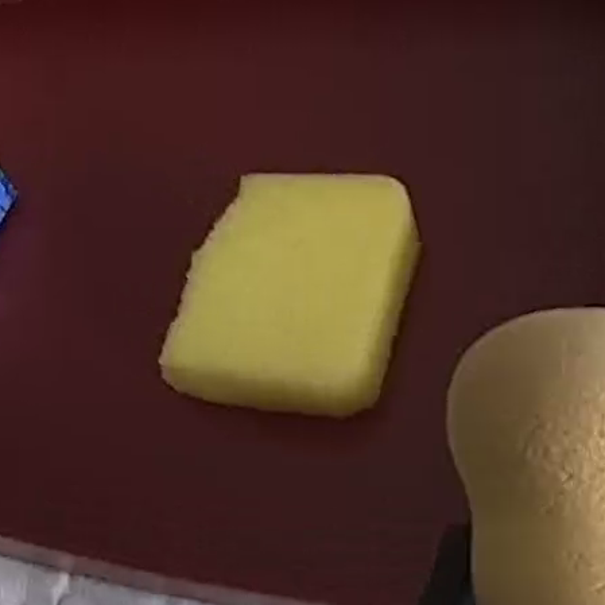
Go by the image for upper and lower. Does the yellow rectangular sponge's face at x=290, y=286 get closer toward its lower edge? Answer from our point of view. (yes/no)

Yes.

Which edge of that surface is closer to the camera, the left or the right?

Right.

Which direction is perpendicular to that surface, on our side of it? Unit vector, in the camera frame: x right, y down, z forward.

[-0.28, -0.48, -0.83]

